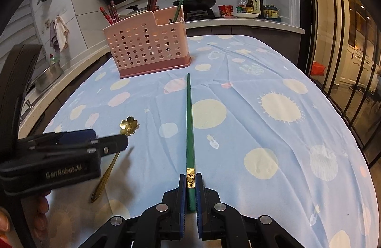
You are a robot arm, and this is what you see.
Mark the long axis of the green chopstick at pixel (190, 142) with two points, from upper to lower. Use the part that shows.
(188, 73) and (191, 212)

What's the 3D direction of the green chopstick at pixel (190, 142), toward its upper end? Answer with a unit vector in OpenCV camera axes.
x=-0.02, y=-0.68, z=0.74

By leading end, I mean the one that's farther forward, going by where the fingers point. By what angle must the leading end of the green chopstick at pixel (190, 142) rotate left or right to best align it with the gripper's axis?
Turn it 2 degrees right

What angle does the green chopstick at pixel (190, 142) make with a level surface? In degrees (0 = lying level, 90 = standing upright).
1 degree

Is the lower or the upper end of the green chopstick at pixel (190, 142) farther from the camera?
Upper

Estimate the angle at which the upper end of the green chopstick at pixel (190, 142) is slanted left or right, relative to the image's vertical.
1 degree left

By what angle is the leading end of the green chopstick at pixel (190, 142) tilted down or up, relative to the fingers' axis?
35 degrees up

